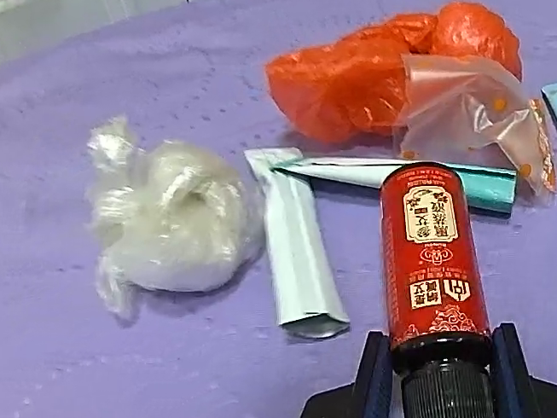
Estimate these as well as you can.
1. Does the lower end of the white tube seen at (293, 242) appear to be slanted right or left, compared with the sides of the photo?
right
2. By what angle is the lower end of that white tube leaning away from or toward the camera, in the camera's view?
toward by 48 deg
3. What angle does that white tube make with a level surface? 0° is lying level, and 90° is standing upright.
2 deg
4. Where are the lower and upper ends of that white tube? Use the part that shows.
(318, 340) and (272, 144)
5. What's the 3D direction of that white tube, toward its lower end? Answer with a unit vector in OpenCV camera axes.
x=0.13, y=0.63, z=-0.76
